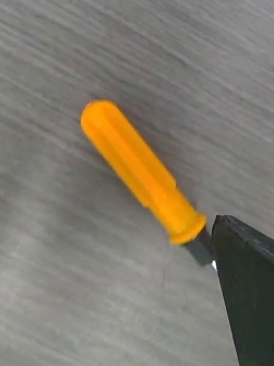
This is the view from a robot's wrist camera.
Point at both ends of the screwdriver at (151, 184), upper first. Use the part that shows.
(87, 105) and (218, 266)
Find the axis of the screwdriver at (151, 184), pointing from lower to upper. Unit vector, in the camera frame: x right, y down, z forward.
(-0.62, -0.76, -0.19)
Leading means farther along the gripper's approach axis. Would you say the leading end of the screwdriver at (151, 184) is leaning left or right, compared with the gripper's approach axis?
Left.
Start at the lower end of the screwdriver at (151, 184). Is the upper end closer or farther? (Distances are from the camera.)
Closer.
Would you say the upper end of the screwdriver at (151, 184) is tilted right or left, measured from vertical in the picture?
Left.
